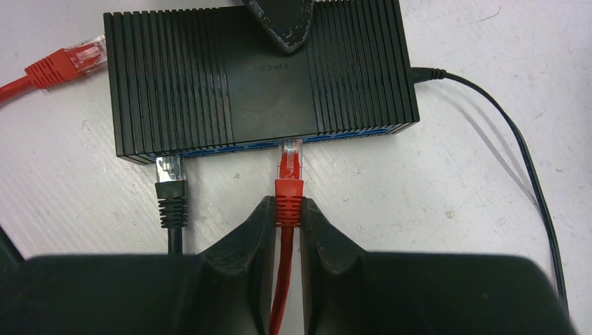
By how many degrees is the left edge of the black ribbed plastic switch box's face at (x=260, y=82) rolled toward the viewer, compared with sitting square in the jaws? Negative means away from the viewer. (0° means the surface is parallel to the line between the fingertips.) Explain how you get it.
Normal (right, down, forward): [0.13, -0.06, -0.99]
Line between the fingertips: [1.00, 0.00, 0.01]
Result: 7
